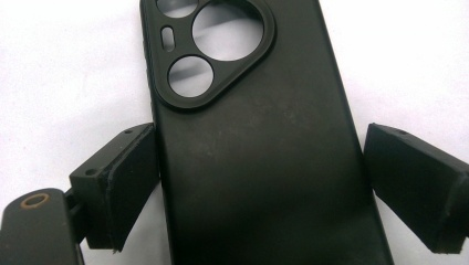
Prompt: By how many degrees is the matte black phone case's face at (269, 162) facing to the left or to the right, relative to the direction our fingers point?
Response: 2° left.

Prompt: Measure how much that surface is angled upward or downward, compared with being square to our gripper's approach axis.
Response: 27° up.

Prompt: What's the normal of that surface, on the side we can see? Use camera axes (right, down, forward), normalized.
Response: x=-0.03, y=-0.17, z=-0.98

